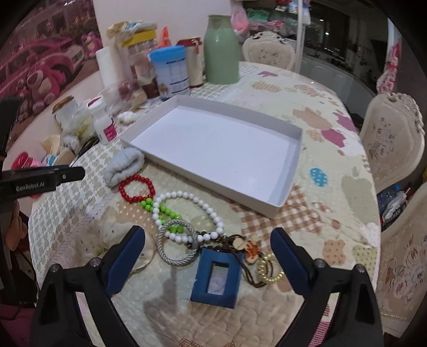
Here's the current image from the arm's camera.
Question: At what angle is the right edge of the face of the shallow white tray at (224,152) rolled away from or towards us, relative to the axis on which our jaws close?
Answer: towards us by 4°

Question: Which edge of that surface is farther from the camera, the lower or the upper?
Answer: the upper edge

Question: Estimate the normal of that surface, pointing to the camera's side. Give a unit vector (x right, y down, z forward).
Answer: x=-0.04, y=-0.63, z=-0.77

